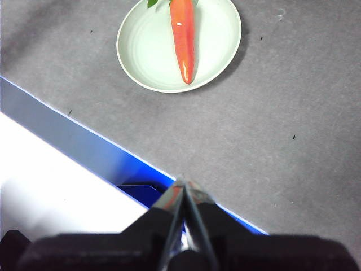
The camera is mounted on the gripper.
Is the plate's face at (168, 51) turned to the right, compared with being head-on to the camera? No.
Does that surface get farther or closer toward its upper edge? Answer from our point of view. Farther.
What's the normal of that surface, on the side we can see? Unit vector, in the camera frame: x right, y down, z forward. x=-0.20, y=-0.28, z=-0.94
